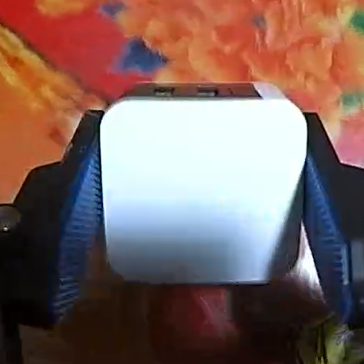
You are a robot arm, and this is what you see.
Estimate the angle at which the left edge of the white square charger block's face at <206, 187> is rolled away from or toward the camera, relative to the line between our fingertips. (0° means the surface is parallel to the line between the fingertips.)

Toward the camera by 4°

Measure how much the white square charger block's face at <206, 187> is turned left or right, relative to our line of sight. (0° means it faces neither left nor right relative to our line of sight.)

Right by 6°

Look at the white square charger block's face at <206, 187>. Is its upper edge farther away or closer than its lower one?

Closer

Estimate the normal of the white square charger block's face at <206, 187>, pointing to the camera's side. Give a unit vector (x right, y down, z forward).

[0.06, 0.24, -0.97]

